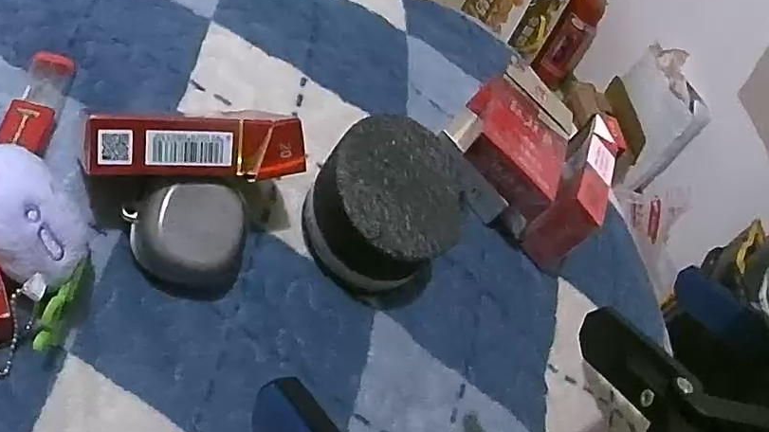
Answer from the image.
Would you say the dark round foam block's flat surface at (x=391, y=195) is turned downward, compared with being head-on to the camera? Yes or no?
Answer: No.
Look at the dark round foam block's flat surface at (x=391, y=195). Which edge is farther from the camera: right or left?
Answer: Right.
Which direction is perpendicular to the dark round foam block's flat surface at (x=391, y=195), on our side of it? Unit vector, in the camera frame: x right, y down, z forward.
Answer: x=0.45, y=-0.43, z=-0.78
